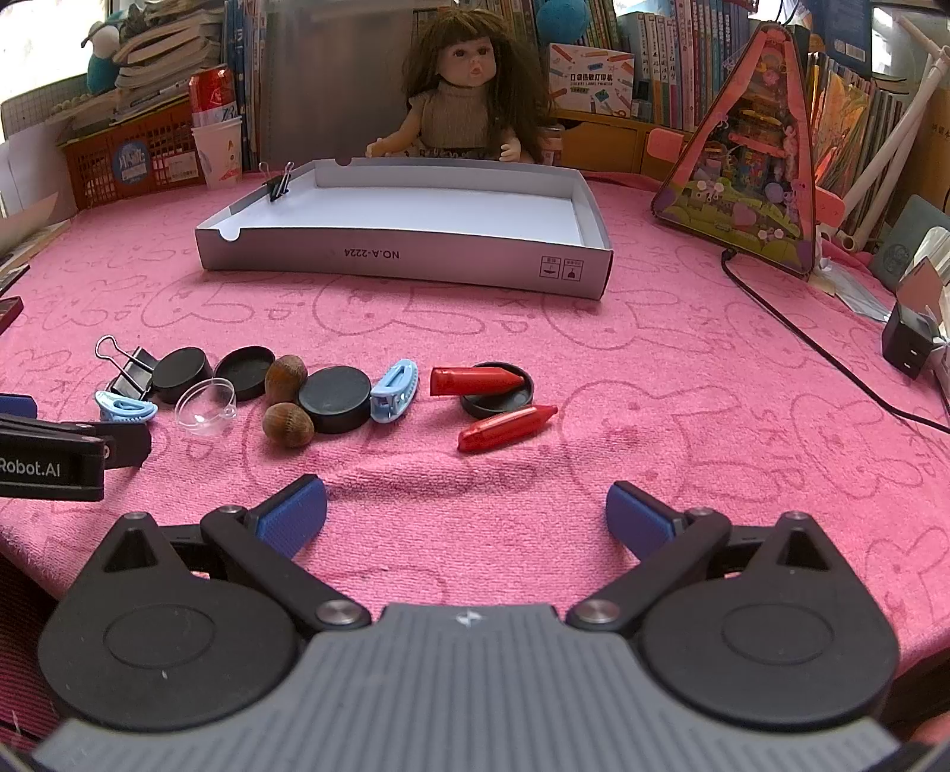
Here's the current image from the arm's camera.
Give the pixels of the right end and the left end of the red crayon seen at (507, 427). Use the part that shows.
(557, 409) and (456, 445)
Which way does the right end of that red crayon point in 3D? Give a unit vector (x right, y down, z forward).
[0.89, -0.27, 0.37]
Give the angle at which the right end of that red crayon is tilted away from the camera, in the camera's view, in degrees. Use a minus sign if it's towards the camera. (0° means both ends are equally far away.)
24
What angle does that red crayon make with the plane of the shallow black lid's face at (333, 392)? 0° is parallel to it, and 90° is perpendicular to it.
0°
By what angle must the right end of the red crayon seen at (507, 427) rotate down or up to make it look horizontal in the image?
turn it 20° down
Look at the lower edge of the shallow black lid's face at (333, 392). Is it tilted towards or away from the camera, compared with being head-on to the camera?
towards
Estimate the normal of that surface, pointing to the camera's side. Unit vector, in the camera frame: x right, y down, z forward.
[0.03, -0.76, -0.65]
